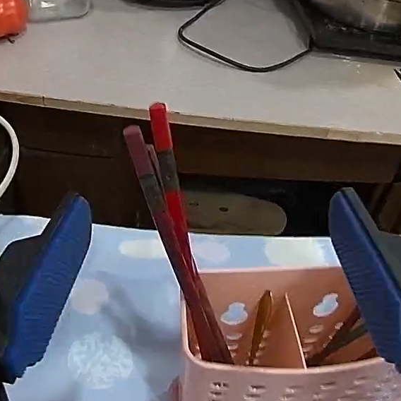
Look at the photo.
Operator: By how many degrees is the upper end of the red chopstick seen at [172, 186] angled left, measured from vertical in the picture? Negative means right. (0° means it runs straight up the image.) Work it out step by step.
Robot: Ends: upper [155, 102]; lower [190, 268]
Result: 12
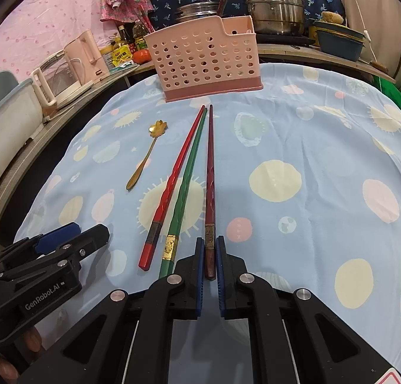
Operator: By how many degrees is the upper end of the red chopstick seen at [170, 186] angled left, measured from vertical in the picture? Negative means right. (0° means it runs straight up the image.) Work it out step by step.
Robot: Ends: upper [203, 105]; lower [142, 269]
Result: -20
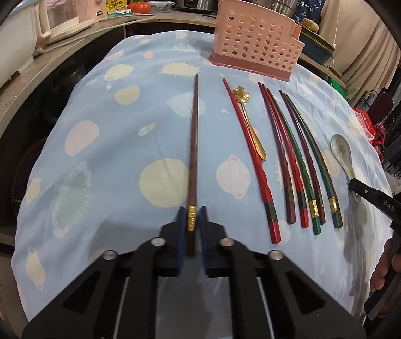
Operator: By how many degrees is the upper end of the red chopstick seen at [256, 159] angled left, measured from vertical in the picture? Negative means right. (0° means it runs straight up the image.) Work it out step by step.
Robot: Ends: upper [223, 78]; lower [276, 243]
Result: 18
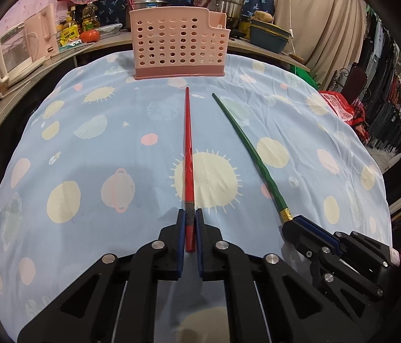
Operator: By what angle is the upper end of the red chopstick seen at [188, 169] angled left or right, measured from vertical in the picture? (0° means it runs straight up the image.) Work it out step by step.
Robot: Ends: upper [187, 87]; lower [190, 252]
Result: 1° left.
